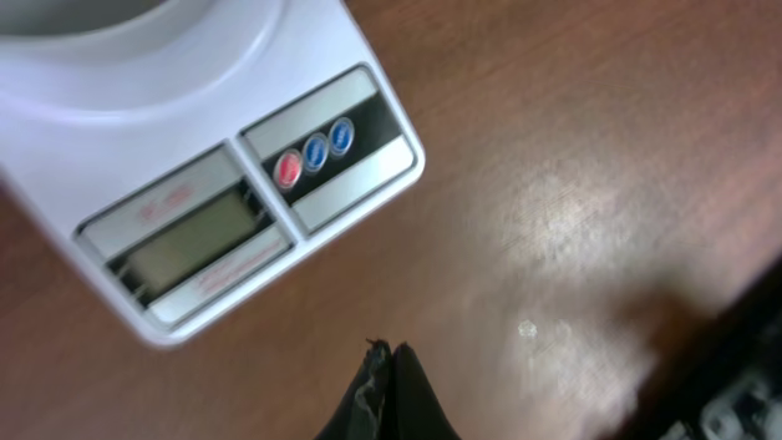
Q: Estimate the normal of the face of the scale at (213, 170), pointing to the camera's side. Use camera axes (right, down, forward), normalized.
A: [0.34, 0.09, -0.94]
